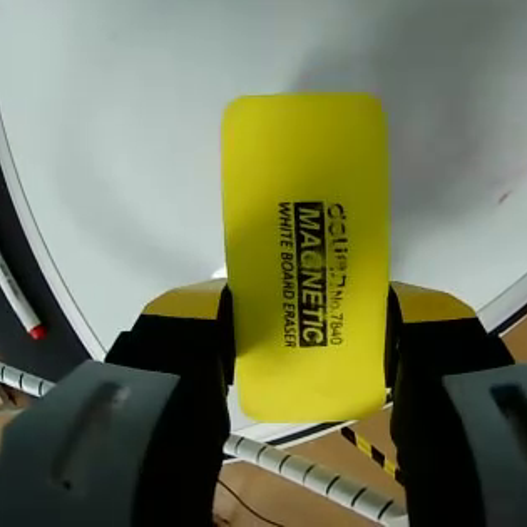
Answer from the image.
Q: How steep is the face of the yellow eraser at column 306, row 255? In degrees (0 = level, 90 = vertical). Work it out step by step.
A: Normal (right, down, forward): [-0.12, 0.21, -0.97]
Up: [-0.21, 0.27, -0.94]
Result: 7 deg
